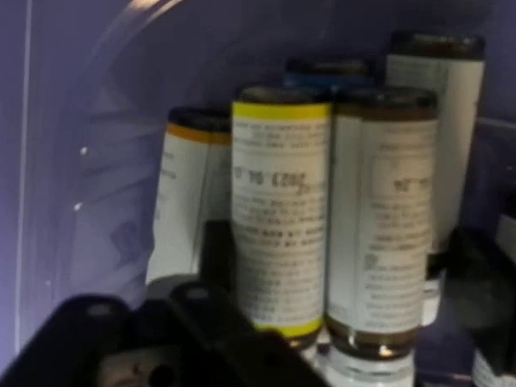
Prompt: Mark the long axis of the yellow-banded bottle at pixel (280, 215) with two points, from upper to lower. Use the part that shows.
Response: (281, 85) and (279, 347)

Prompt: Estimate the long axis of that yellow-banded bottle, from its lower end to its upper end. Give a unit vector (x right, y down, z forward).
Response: x=0.00, y=-0.98, z=-0.20

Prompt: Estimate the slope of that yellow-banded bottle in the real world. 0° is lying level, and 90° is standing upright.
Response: 1 degree

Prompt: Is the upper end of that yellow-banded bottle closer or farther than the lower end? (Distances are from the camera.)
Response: Closer

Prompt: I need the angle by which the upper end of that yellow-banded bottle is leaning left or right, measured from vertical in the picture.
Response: 1 degree right

